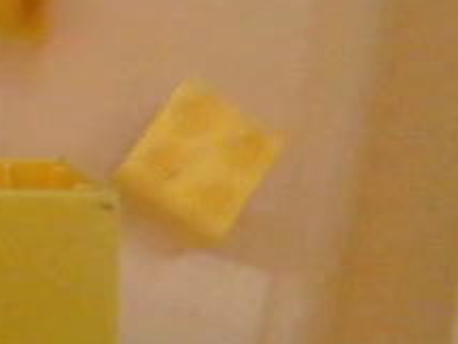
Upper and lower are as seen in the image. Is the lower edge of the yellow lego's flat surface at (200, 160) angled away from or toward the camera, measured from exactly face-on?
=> toward the camera
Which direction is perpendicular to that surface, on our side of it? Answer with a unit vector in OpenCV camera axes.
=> x=0.21, y=-0.22, z=-0.95
